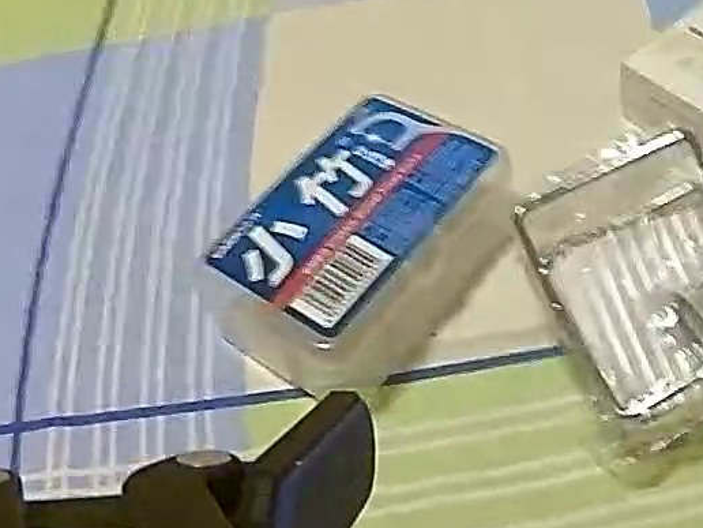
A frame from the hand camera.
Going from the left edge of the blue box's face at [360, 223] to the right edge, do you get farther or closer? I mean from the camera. Closer
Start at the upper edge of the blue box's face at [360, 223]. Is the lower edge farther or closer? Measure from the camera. Closer
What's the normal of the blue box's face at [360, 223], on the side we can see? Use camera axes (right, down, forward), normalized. [-0.17, -0.60, -0.78]
